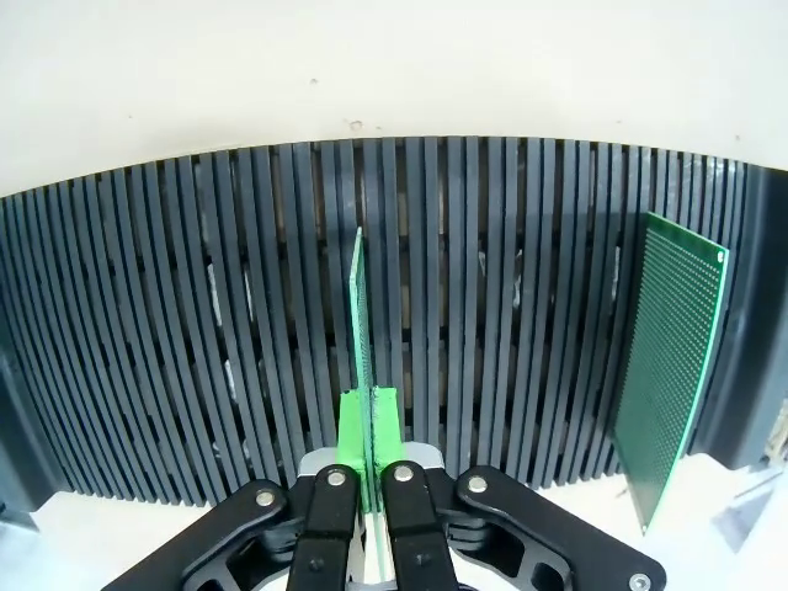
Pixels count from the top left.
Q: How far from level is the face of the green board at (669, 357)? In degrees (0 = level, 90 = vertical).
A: 76 degrees.
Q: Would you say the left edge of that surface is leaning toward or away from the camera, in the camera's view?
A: Away.
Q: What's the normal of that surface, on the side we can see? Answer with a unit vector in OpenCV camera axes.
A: x=-0.98, y=-0.02, z=0.18
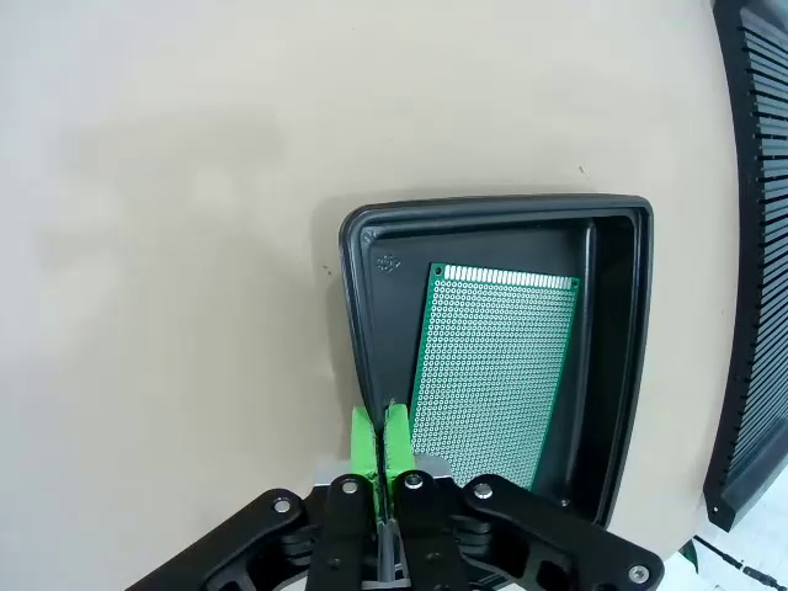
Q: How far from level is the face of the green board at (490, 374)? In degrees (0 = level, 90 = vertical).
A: 1 degree.
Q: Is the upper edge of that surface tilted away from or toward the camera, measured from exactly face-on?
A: Toward.
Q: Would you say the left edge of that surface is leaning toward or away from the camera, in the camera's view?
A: Toward.
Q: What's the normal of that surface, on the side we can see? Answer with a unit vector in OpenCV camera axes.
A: x=0.34, y=0.21, z=-0.92
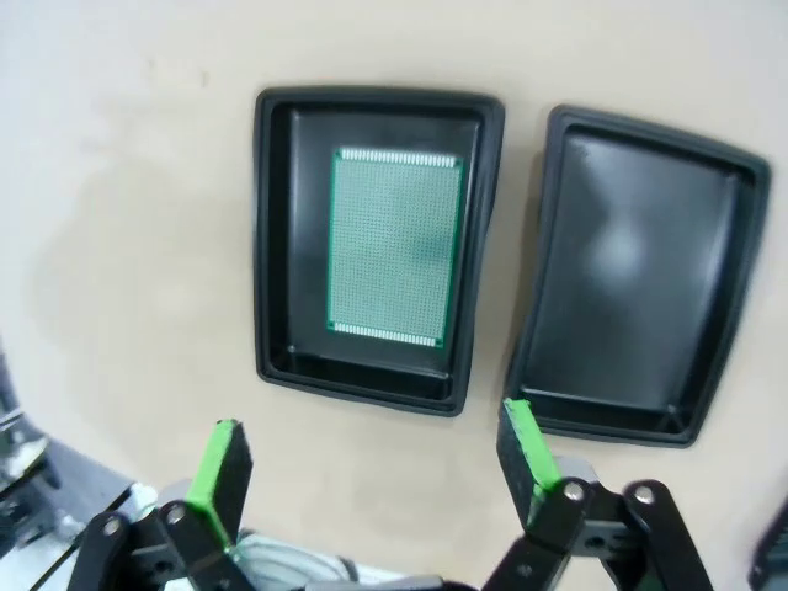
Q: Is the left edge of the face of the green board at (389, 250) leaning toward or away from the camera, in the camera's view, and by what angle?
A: 13 degrees away.
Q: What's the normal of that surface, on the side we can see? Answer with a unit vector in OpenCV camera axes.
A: x=-0.22, y=0.29, z=-0.93
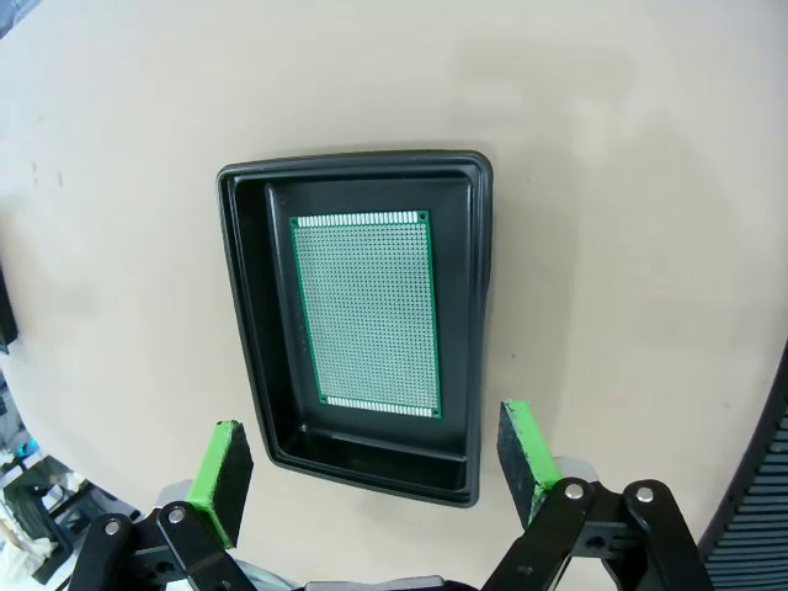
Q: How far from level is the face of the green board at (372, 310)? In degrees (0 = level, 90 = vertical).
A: 1 degree.
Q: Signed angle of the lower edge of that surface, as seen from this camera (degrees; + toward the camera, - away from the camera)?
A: -23
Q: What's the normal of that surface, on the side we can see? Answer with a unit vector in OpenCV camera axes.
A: x=-0.34, y=0.32, z=-0.88
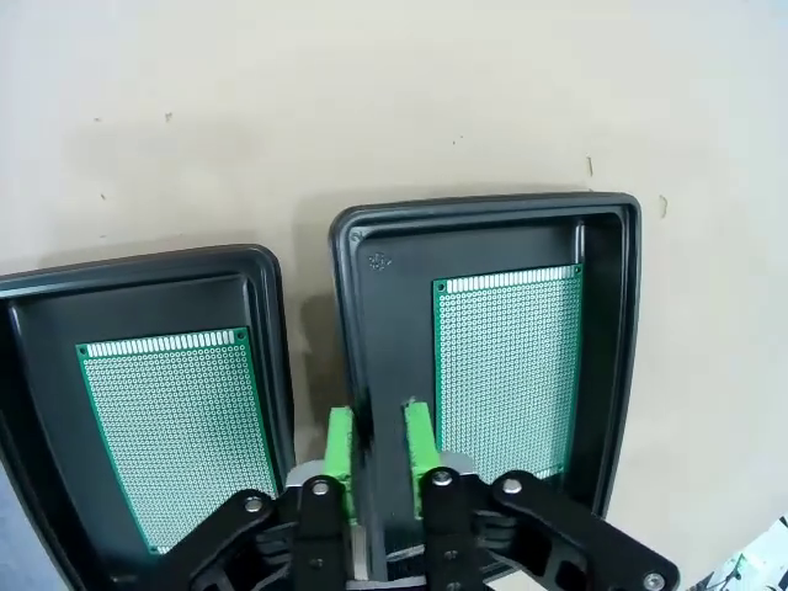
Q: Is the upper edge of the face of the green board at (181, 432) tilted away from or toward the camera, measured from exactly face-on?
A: Toward.
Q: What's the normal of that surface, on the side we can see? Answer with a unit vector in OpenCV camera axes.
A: x=0.23, y=0.20, z=-0.95
